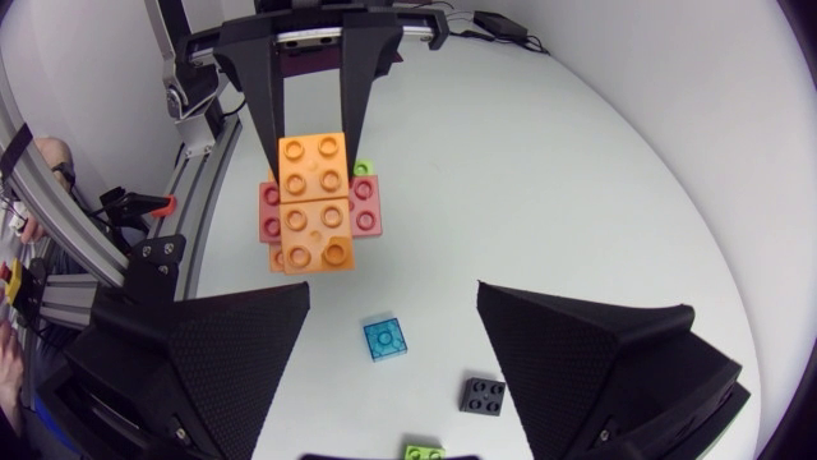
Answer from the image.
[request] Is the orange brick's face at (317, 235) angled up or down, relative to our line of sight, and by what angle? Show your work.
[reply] Normal (right, down, forward): (0.20, -0.08, -0.98)
Result: 3° up
